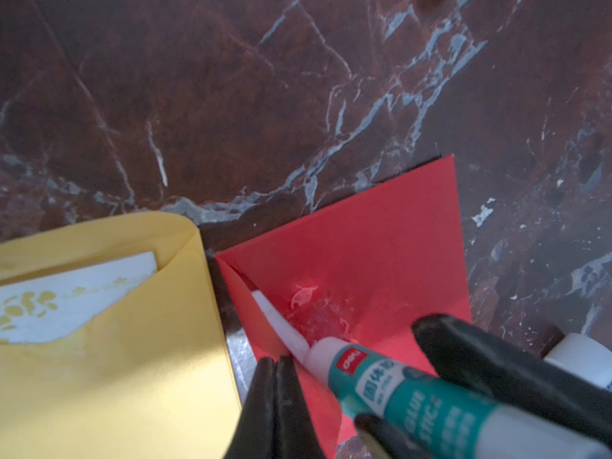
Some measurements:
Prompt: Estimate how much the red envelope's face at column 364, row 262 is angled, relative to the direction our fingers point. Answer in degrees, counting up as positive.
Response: 17

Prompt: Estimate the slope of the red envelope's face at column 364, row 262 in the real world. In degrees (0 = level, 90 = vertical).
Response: 1°.

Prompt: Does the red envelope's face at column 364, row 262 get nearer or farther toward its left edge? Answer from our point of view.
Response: Nearer.

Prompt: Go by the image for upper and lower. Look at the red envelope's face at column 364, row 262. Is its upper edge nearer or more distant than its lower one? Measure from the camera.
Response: Nearer.

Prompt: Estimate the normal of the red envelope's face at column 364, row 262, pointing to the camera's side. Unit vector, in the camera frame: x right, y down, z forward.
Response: [0.35, 0.20, -0.91]

